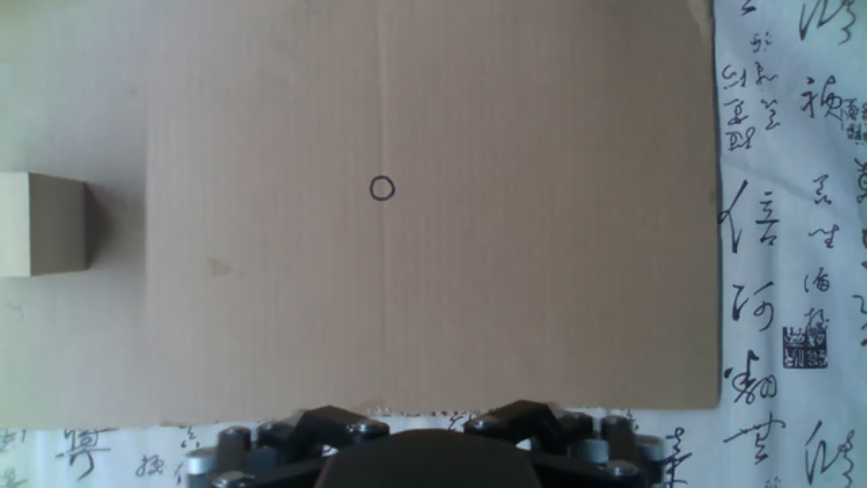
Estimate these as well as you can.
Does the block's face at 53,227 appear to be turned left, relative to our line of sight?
No.
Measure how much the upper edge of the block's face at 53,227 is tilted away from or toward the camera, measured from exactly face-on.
3 degrees away.
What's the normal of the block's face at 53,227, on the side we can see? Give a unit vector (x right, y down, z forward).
[1.00, -0.02, 0.02]
